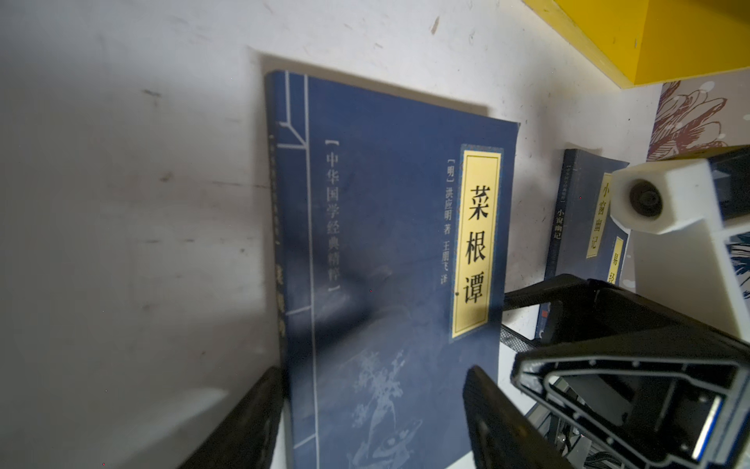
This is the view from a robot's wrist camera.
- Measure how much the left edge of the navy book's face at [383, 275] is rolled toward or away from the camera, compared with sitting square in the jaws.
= 34° toward
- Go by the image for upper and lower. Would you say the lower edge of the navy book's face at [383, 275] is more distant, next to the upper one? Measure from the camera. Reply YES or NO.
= YES
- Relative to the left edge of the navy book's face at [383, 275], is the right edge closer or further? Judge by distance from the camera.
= further
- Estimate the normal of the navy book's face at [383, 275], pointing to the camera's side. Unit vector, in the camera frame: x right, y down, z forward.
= [0.58, 0.18, -0.80]
